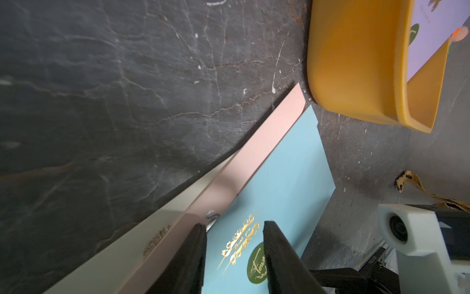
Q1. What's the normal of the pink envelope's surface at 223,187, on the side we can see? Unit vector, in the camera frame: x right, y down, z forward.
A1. [0.58, 0.14, -0.80]

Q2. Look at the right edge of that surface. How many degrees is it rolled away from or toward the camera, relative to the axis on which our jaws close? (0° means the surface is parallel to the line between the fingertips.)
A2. Away from the camera by 35 deg

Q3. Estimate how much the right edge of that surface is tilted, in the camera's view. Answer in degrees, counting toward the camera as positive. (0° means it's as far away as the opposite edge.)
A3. -34

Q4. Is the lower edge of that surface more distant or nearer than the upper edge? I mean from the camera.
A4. More distant

